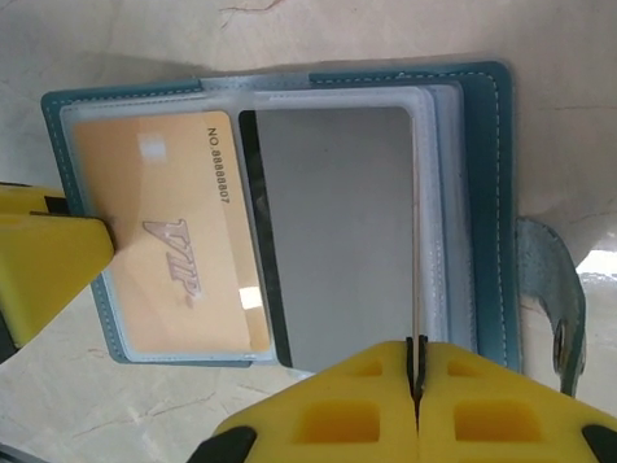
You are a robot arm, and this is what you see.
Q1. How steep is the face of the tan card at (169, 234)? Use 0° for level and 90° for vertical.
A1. 11°.

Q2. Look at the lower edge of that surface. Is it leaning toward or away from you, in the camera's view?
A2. Away.

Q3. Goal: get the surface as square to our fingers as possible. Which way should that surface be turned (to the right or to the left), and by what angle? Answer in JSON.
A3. {"turn": "right", "degrees": 14}

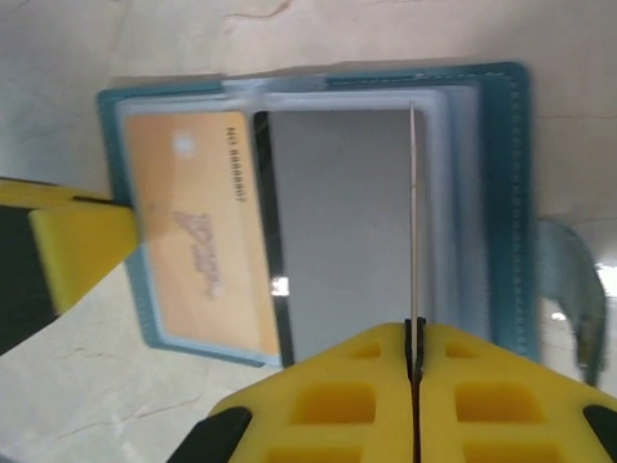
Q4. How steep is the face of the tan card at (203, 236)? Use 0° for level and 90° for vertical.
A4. 1°.

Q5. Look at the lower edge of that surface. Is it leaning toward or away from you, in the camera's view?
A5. Away.

